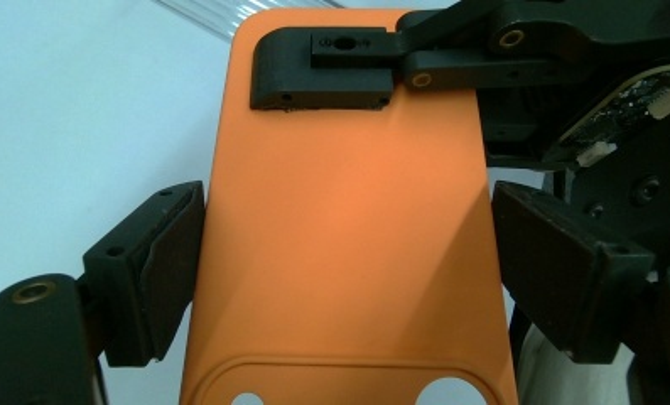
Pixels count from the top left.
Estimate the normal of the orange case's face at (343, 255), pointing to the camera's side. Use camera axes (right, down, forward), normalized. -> (0.06, -0.32, -0.95)
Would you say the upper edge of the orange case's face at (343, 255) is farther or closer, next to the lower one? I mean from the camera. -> farther
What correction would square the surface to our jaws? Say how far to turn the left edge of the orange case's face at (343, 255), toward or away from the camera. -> turn it 2° away from the camera
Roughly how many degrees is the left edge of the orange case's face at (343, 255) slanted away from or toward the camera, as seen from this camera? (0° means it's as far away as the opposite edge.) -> 5° toward
